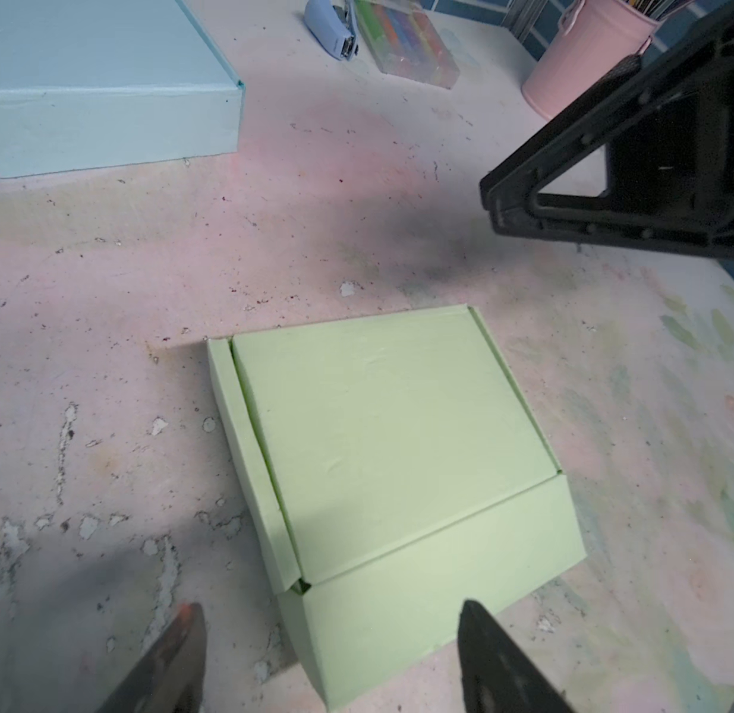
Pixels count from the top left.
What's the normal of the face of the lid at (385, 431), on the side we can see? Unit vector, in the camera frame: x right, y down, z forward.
[0.39, -0.52, -0.76]
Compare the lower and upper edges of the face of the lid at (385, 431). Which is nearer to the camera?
The lower edge.
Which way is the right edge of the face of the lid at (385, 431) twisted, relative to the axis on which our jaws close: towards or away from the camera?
Away from the camera.
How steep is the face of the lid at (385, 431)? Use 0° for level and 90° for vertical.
0 degrees.
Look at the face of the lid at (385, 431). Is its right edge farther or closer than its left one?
Farther.
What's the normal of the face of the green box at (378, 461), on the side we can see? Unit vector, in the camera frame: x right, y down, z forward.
[0.40, -0.51, -0.77]
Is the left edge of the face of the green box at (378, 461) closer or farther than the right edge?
Closer.
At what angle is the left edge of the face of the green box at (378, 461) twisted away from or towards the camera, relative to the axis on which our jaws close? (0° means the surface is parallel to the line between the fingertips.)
18 degrees towards the camera.
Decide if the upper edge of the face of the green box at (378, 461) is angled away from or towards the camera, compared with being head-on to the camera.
Away from the camera.
